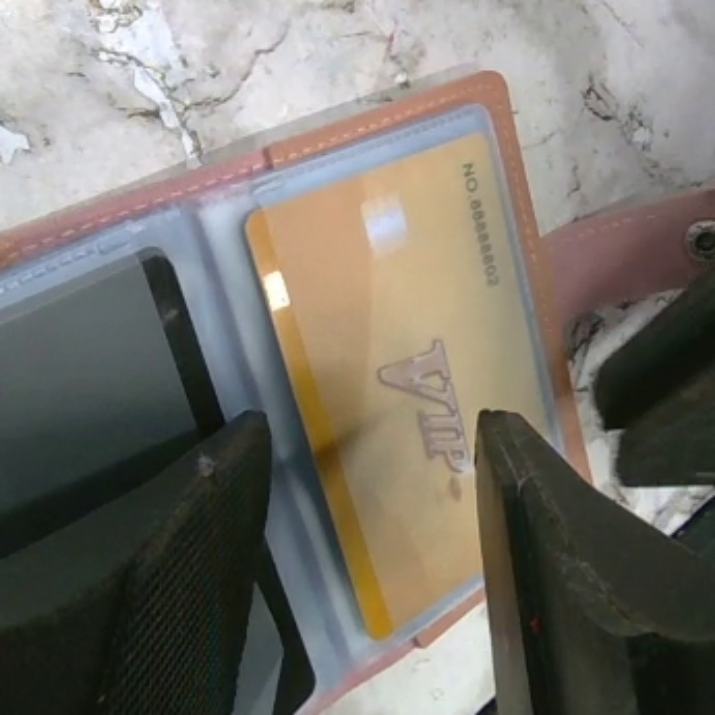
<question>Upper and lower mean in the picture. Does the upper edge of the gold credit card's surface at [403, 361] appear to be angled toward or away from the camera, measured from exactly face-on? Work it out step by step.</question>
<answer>Normal (right, down, forward): [0.56, 0.12, -0.82]
Result: Toward</answer>
